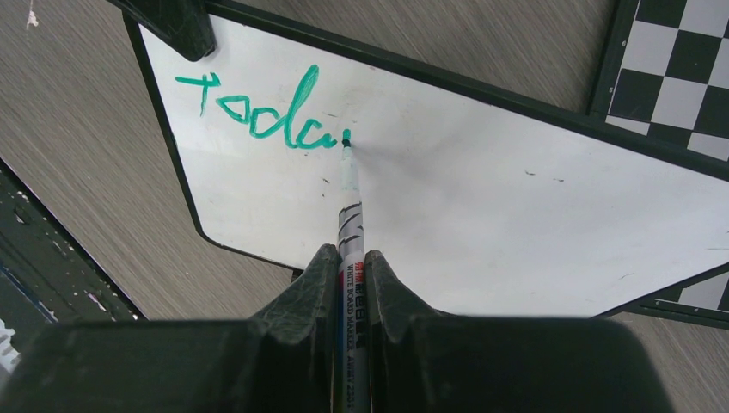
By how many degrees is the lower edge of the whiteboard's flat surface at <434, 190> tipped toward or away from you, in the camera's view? away by 48°
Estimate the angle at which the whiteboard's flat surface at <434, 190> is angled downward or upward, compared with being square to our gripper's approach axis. down by 3°
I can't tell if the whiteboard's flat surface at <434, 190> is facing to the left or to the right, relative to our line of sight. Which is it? left
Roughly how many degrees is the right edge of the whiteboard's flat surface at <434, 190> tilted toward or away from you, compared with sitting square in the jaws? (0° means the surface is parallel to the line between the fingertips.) toward by 16°
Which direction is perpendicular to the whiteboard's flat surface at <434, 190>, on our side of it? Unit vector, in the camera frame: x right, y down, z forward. (-0.27, 0.76, -0.59)
